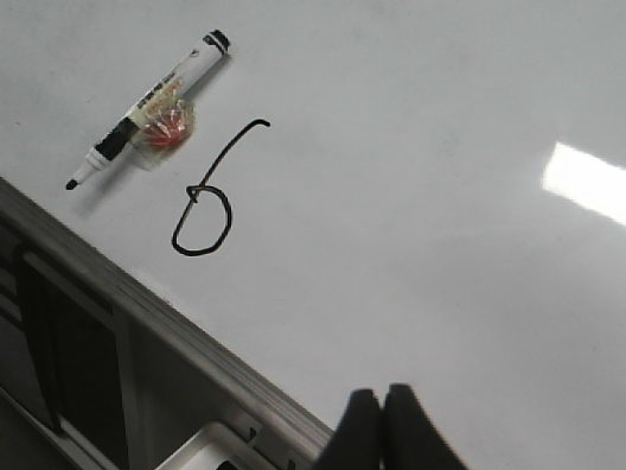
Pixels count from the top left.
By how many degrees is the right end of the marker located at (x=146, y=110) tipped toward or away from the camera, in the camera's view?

Away from the camera by 4 degrees.

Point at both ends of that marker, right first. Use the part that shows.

(x=224, y=35) and (x=65, y=188)

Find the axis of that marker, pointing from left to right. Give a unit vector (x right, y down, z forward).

[0.68, -0.73, 0.10]

